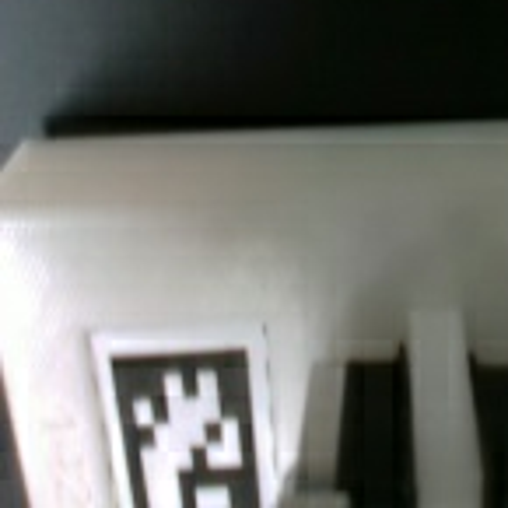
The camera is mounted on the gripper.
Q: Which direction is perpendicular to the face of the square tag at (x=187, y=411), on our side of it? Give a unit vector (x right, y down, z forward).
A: x=-0.19, y=0.46, z=-0.87
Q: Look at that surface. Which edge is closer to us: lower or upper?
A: the upper edge
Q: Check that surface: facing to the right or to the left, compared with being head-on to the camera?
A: to the left
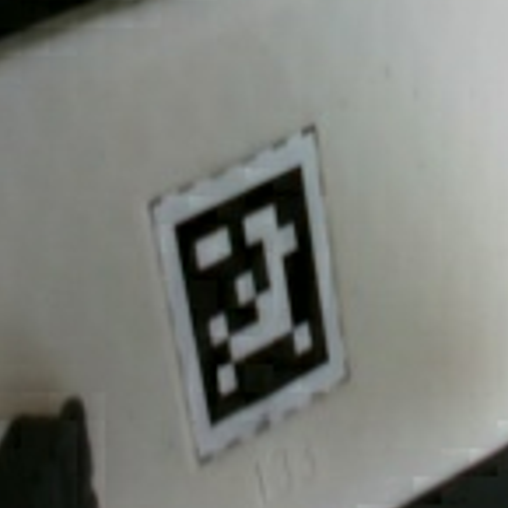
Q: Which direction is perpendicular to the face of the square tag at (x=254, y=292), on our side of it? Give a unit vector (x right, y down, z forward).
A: x=0.05, y=0.29, z=-0.96
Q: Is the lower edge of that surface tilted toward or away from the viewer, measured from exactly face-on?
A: away from the viewer
